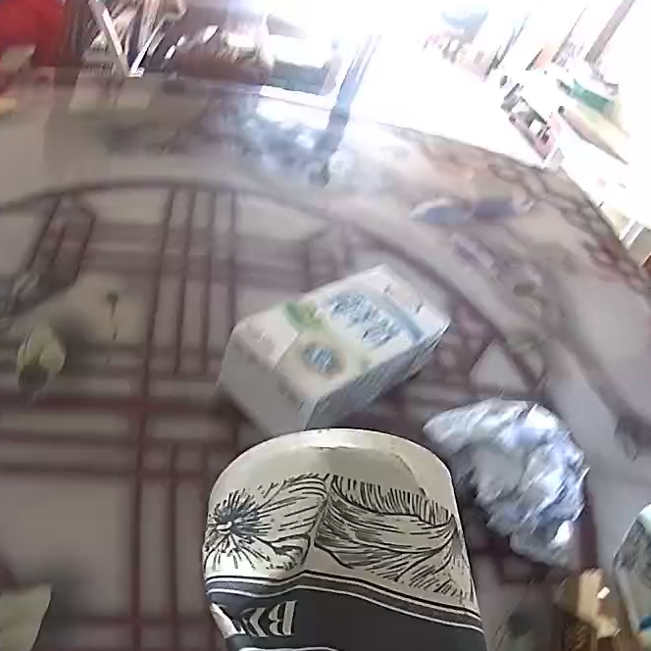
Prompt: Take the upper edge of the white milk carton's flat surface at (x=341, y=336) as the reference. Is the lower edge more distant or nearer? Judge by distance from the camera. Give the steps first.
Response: Normal (right, down, forward): [0.33, -0.72, -0.62]
Result: Nearer.

